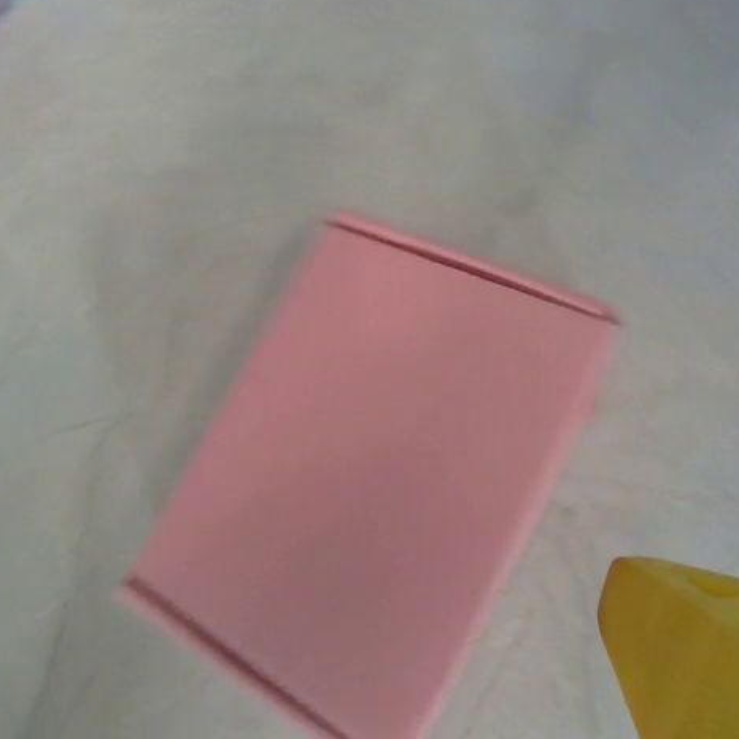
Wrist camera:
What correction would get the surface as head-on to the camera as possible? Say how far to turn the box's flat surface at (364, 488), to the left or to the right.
turn it 11° to the right
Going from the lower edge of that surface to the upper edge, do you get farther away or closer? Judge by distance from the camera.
farther away
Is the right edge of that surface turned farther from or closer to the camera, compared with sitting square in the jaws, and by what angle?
18° closer to the camera
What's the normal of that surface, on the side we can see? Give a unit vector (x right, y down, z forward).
x=-0.18, y=-0.32, z=-0.93
